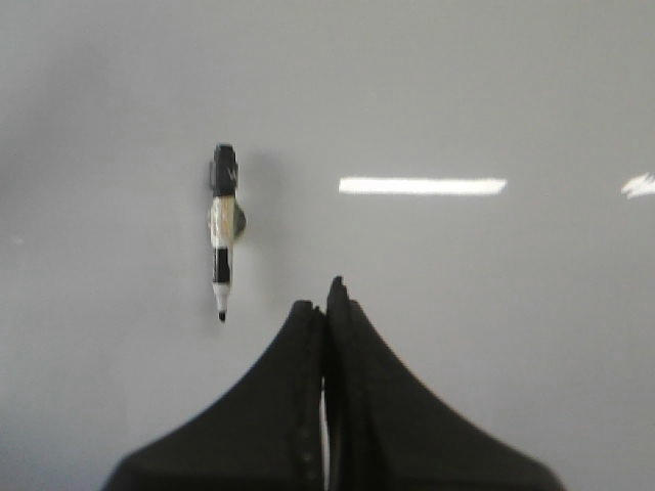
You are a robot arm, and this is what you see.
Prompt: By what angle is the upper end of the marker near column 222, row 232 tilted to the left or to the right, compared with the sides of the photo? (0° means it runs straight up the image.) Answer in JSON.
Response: {"direction": "right", "degrees": 1}

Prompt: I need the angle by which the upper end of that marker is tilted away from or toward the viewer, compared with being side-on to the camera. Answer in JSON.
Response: {"direction": "none", "degrees": 0}

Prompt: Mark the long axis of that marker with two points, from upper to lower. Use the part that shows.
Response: column 223, row 144 and column 221, row 321

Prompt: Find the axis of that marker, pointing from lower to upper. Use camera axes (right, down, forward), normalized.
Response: [0.01, -1.00, -0.03]

